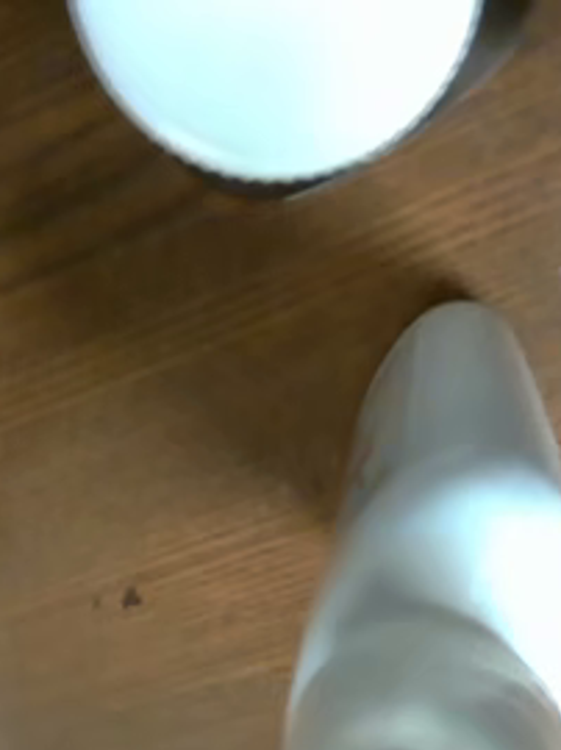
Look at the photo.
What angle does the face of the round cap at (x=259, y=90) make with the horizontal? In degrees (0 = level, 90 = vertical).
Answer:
10°
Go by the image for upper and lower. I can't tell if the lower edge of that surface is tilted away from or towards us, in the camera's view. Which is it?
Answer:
away
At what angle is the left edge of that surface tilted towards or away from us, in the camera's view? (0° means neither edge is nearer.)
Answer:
away by 5°
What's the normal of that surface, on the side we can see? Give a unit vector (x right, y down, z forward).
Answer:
x=-0.06, y=0.43, z=-0.90
